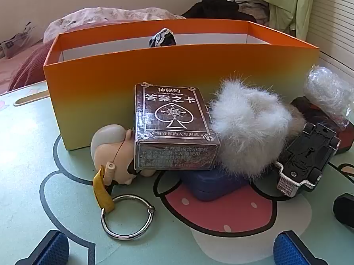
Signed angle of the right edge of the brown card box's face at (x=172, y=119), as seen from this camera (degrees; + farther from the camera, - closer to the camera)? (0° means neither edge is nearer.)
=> 6
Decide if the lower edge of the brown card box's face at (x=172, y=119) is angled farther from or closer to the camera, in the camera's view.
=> Closer
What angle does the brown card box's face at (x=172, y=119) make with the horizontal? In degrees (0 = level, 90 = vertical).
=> 6 deg
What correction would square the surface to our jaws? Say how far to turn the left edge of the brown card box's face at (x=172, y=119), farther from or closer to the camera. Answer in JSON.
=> {"turn": "farther", "degrees": 2}
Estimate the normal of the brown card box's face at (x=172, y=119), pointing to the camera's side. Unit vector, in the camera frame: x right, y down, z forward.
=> (0.08, -0.77, -0.64)
